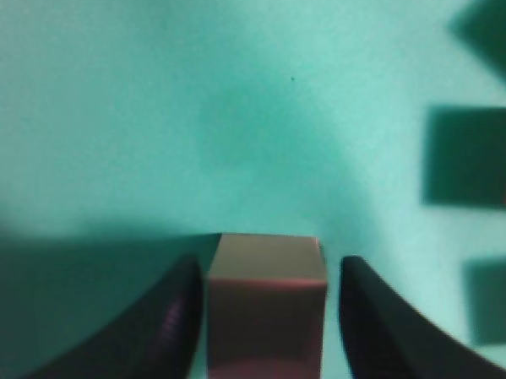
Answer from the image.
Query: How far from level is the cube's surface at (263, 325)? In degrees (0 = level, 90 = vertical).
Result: 5 deg
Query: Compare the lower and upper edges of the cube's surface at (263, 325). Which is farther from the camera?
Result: lower
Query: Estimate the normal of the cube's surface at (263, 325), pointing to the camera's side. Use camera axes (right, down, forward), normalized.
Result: x=-0.02, y=0.29, z=-0.96
